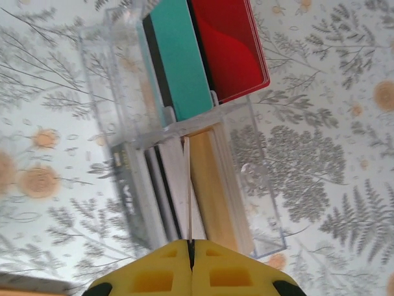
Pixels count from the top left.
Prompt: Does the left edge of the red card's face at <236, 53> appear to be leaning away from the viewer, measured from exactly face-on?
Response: yep

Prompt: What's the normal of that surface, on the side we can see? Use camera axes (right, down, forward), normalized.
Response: (-0.49, 0.19, -0.85)

